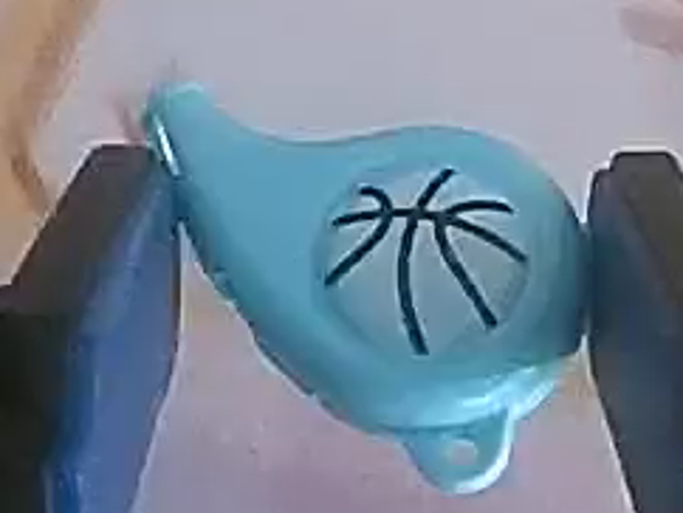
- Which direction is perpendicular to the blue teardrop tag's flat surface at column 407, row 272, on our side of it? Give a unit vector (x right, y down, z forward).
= (-0.08, -0.39, -0.92)
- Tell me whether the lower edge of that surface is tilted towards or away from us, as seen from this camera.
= Towards us
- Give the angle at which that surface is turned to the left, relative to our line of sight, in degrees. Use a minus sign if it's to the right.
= 3
